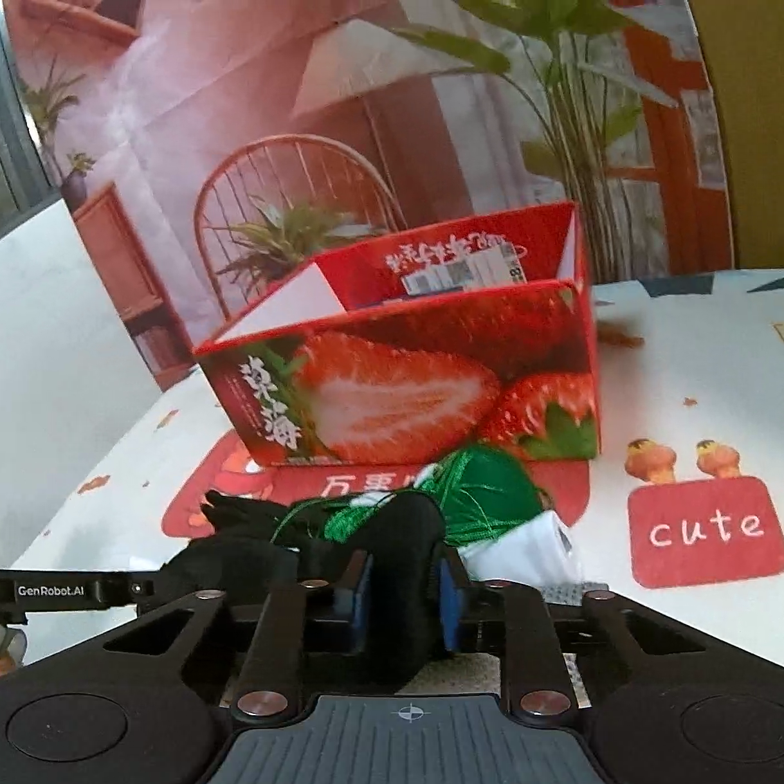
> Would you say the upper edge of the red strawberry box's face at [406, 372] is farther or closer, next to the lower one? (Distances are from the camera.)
Closer
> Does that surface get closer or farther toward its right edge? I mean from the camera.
Closer
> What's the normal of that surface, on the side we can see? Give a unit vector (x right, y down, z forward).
[-0.34, 0.56, -0.75]
